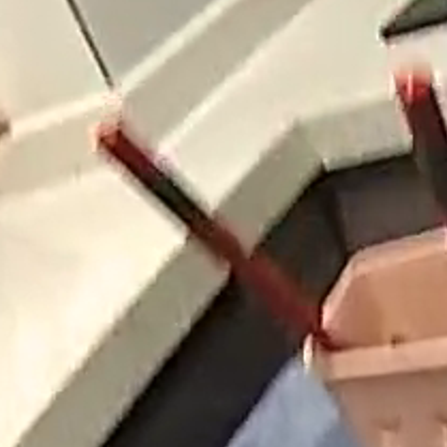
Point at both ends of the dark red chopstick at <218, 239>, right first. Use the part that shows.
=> <337, 349> and <102, 128>
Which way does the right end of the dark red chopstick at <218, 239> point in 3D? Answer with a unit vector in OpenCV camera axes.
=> (0.59, 0.56, 0.58)
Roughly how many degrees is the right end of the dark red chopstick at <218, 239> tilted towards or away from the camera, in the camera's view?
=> away from the camera by 37 degrees
